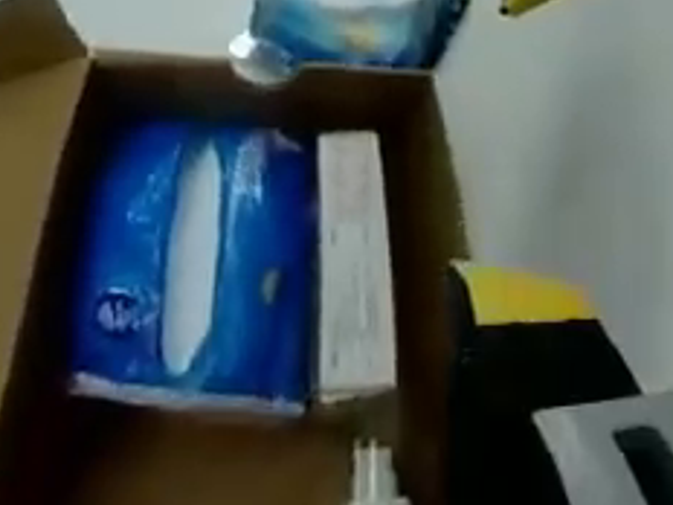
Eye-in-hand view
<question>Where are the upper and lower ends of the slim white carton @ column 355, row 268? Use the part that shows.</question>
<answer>column 349, row 133 and column 355, row 401</answer>
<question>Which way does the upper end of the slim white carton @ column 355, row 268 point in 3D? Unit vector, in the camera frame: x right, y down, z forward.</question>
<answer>(-0.03, -0.90, 0.43)</answer>
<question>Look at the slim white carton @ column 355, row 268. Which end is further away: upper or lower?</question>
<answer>Upper.</answer>
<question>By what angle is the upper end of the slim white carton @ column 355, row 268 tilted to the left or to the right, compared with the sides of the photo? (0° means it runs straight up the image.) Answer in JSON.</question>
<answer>{"direction": "left", "degrees": 1}</answer>
